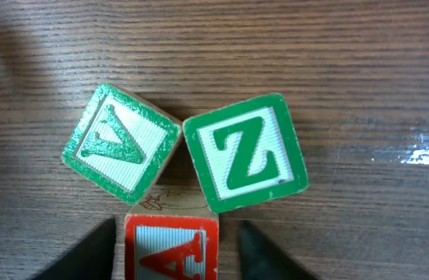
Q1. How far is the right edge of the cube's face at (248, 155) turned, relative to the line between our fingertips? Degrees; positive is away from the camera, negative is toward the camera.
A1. -8

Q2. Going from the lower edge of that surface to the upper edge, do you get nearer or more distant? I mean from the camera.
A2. nearer

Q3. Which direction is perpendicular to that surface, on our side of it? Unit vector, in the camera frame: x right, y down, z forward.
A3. [0.00, 0.09, -1.00]

